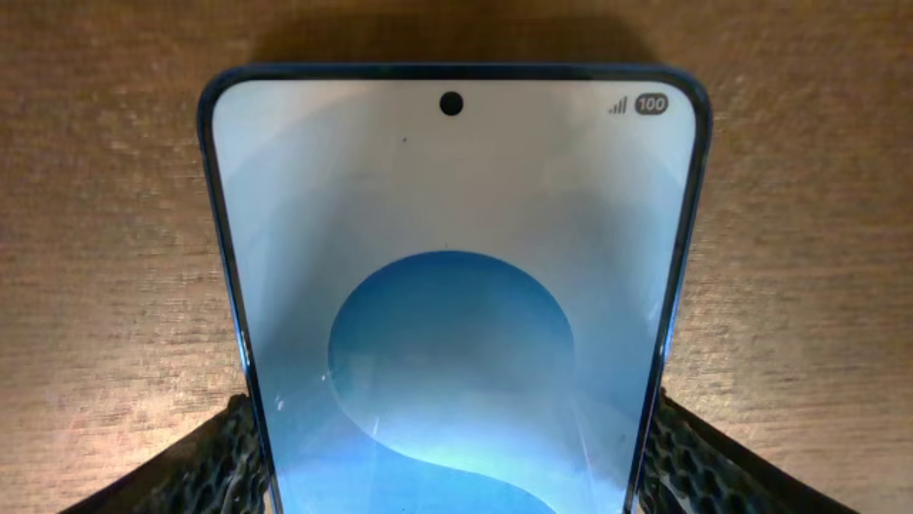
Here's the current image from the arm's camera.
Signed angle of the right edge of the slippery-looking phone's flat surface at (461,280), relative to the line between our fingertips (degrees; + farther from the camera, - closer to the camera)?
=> -1
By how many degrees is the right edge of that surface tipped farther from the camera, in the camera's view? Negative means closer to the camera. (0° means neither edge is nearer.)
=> 0
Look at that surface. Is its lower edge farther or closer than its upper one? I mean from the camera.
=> farther
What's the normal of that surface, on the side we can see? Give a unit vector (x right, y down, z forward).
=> x=-0.02, y=0.38, z=-0.93
